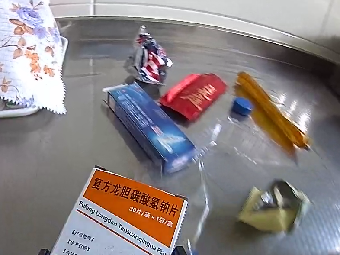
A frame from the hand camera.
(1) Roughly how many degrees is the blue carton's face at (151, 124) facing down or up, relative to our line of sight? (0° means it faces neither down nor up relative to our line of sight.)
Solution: 48° up
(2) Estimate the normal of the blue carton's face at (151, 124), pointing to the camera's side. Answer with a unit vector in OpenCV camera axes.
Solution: (0.11, -0.73, -0.67)
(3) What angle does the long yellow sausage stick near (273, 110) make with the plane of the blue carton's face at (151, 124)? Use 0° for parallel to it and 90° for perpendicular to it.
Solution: 2°
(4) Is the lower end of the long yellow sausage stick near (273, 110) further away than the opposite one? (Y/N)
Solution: N
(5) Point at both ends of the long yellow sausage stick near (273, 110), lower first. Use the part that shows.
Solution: (305, 149) and (237, 74)
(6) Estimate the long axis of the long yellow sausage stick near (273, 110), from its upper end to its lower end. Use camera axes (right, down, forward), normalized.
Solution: (0.36, 0.64, -0.68)
